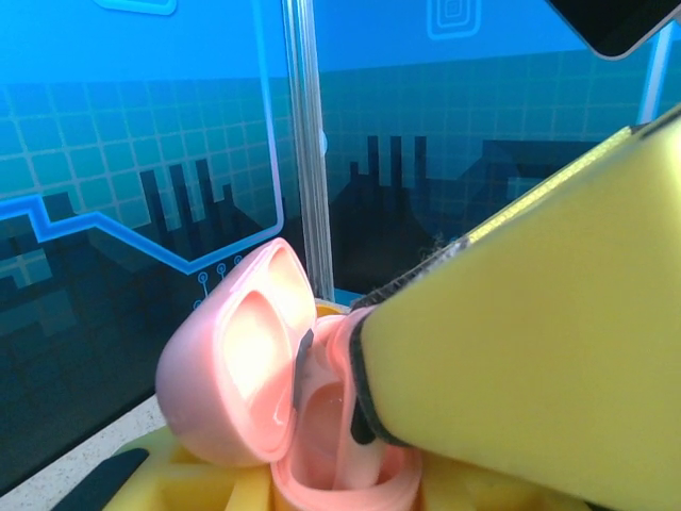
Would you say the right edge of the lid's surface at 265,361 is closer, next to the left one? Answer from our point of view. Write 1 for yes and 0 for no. 0
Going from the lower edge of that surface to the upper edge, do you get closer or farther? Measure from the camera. Farther
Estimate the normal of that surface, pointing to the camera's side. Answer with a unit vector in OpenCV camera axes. (0.86, -0.35, -0.38)
